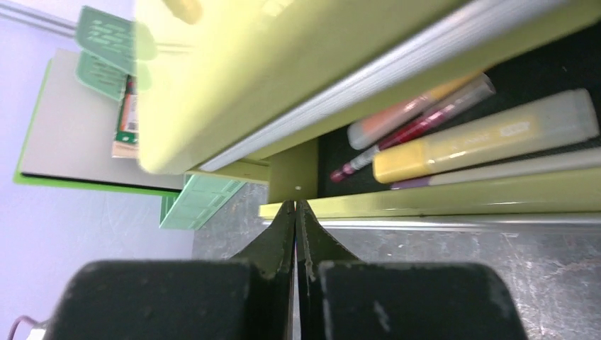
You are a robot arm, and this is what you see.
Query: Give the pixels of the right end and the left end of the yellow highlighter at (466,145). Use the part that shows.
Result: (594,110) and (372,171)
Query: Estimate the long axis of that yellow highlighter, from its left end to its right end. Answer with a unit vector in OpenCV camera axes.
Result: (0.63, -0.22, -0.74)
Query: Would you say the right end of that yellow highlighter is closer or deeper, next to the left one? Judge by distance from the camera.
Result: closer
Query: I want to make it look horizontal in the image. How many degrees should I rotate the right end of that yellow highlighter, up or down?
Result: turn it down by 15 degrees
